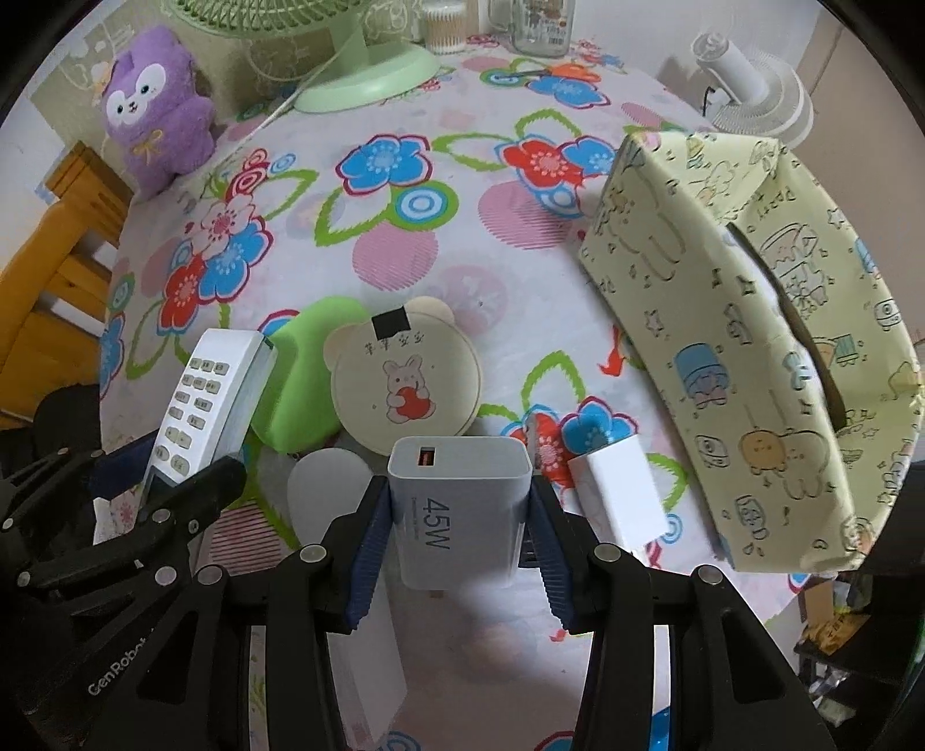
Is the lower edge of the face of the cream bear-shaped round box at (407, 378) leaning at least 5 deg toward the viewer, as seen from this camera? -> yes
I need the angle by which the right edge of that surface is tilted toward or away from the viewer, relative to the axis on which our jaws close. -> 5 deg away from the viewer
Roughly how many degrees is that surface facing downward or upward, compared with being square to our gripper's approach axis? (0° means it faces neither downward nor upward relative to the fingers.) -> 27 deg upward
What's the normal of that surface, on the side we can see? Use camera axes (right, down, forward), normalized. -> (0.10, -0.26, -0.96)
